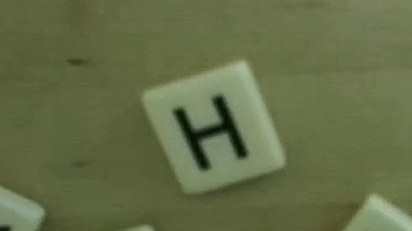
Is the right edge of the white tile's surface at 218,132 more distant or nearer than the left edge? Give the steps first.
Normal (right, down, forward): [-0.20, 0.30, -0.93]
Result: nearer

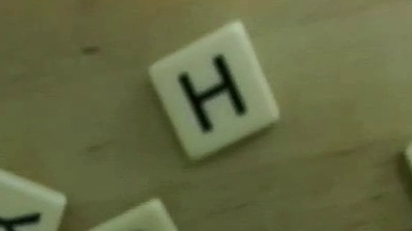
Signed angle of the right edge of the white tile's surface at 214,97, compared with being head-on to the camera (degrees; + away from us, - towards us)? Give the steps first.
Normal (right, down, forward): [-0.06, 0.14, -0.99]
Result: -3

